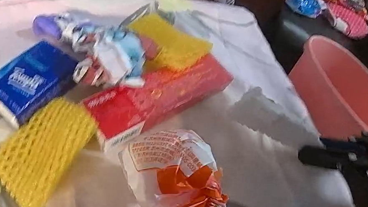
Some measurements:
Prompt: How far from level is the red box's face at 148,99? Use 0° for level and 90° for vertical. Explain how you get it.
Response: Normal (right, down, forward): [0.29, -0.55, -0.78]
Up: [0.30, -0.63, -0.71]
Result: 6°

